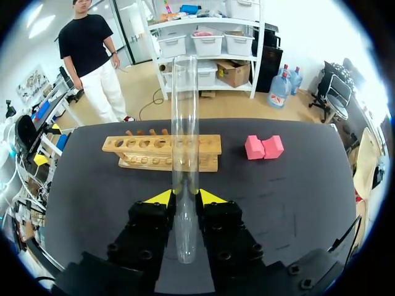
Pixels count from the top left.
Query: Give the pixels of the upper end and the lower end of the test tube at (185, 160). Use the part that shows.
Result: (184, 55) and (187, 263)
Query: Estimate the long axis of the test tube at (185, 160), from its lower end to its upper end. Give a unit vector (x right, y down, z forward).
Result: (0.00, -1.00, -0.10)
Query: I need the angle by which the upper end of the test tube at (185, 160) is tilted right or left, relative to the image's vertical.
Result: 1° left
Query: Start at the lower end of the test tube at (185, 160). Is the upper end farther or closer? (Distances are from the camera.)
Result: Closer
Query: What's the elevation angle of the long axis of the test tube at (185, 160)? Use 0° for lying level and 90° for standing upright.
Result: 37°
